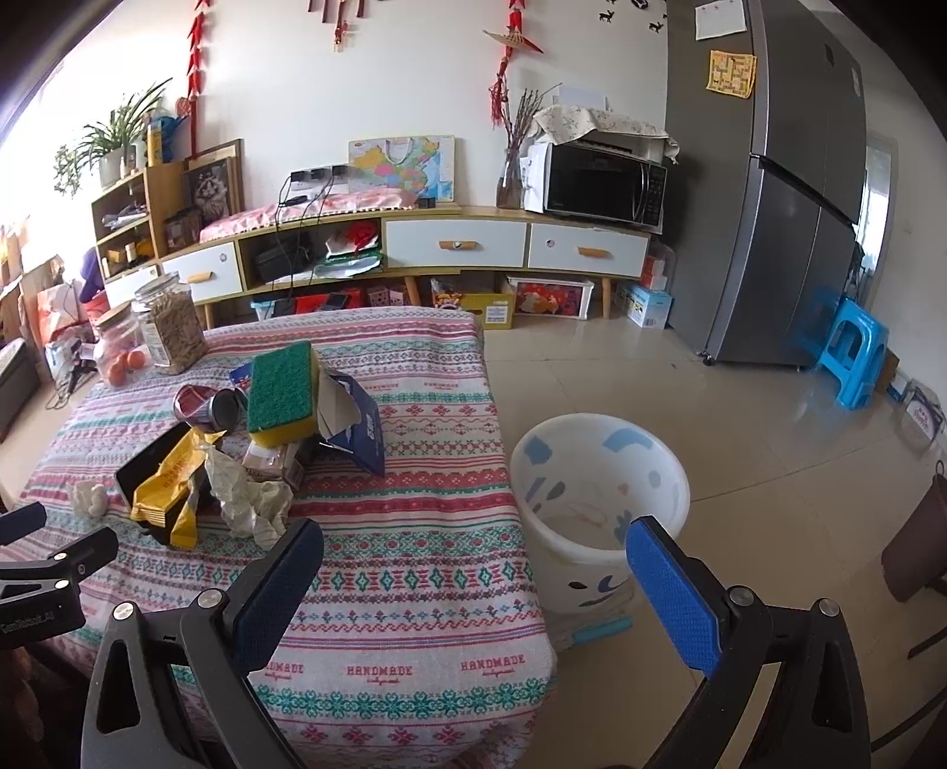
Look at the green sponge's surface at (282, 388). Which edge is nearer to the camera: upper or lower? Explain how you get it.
Normal (right, down, forward): (0.01, -0.63, -0.78)
Result: Lower
